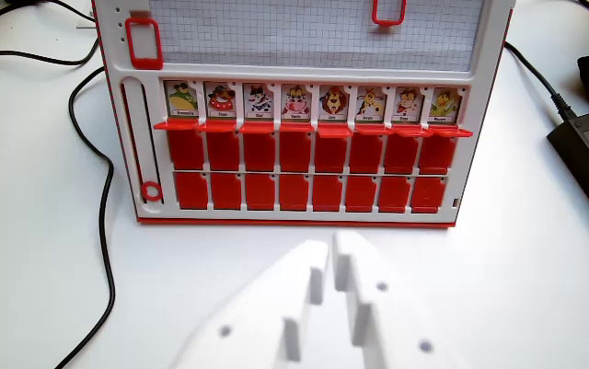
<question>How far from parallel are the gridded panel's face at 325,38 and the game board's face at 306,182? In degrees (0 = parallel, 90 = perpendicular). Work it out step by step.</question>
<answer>Normal (right, down, forward): x=0.02, y=0.38, z=-0.93
Other normal: x=0.03, y=0.34, z=-0.94
Result: 2 degrees.</answer>
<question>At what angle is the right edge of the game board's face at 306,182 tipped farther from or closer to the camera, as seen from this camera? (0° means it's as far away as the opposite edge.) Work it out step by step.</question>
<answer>Normal (right, down, forward): x=0.03, y=0.34, z=-0.94
Result: Farther from the camera by 4 degrees.</answer>
